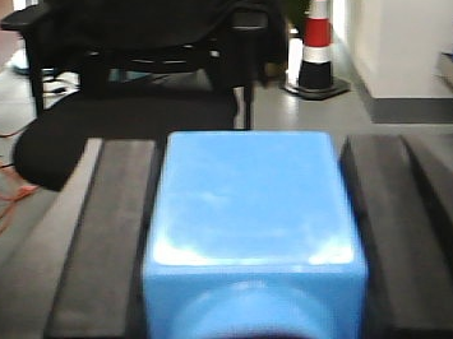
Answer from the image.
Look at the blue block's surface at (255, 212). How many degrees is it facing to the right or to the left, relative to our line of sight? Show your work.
Normal (right, down, forward): (0.03, -0.82, -0.57)
Result: to the right by 5°
